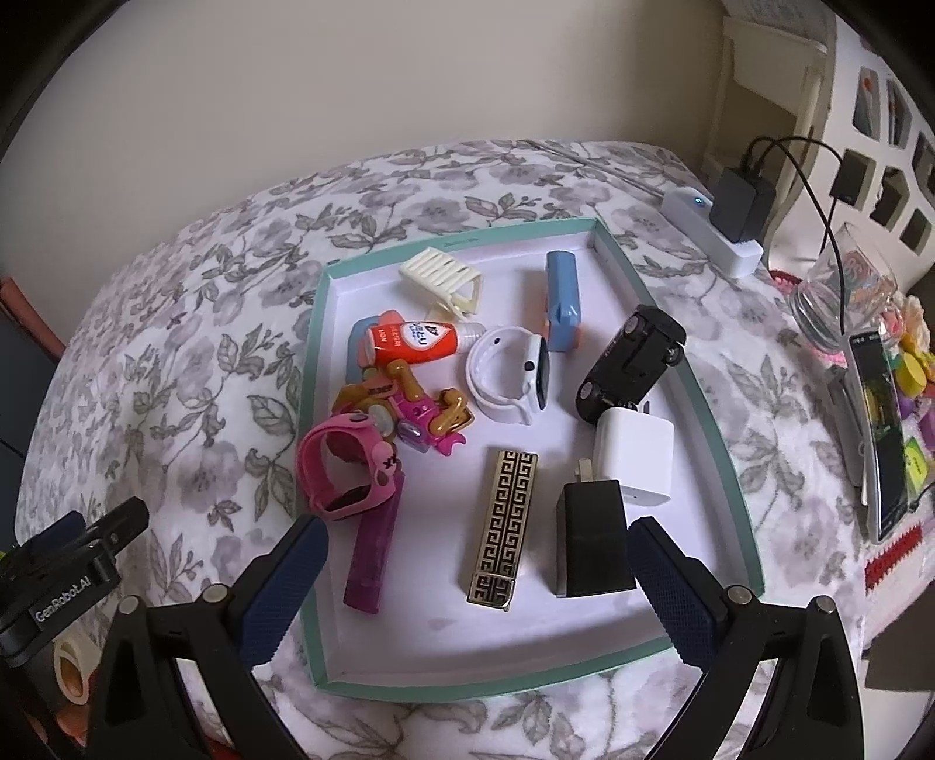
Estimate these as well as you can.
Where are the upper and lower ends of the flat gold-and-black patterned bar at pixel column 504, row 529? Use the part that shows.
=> column 520, row 451 and column 486, row 607
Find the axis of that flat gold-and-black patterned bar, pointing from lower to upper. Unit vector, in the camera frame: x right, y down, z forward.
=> x=0.23, y=-0.84, z=0.49
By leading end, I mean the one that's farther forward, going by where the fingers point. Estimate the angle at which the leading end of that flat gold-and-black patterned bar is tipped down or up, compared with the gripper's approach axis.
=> up by 50 degrees
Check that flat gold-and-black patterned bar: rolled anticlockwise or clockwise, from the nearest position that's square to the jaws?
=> clockwise
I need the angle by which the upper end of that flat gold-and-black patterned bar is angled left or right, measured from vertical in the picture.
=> right by 12 degrees
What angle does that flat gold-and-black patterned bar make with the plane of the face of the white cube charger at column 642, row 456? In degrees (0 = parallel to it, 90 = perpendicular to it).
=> 0 degrees
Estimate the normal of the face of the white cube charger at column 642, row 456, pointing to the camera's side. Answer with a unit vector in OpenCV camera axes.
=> x=0.00, y=-0.50, z=-0.86
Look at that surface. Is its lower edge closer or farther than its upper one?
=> closer
